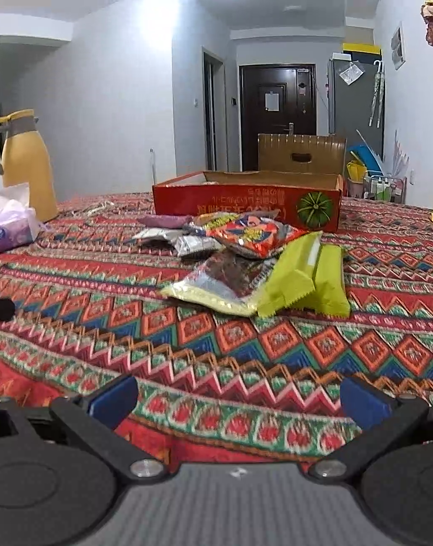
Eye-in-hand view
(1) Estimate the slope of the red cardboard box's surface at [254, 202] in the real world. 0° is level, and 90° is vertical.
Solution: 89 deg
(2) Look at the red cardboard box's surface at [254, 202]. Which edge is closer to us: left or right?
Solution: right
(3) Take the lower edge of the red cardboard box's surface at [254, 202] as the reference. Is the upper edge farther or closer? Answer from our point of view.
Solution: closer
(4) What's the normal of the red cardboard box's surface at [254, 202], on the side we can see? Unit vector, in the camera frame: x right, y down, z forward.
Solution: (-0.35, 0.44, -0.83)
